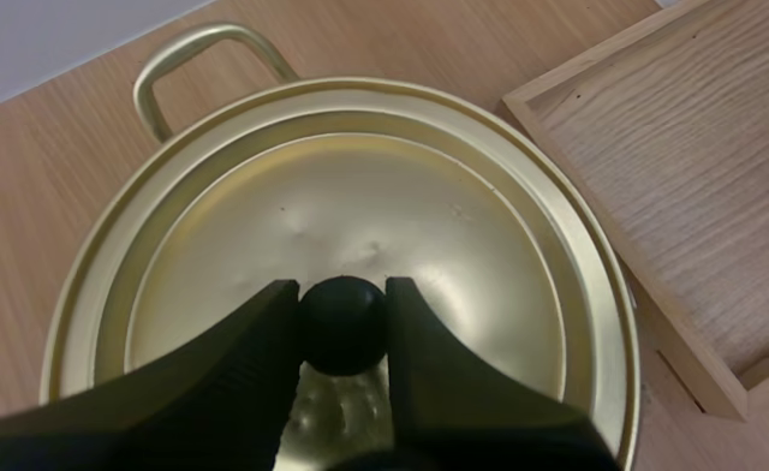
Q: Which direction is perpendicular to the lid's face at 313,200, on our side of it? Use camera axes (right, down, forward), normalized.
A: x=-0.03, y=-0.25, z=-0.97
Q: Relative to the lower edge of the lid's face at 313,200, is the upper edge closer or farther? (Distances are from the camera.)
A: farther
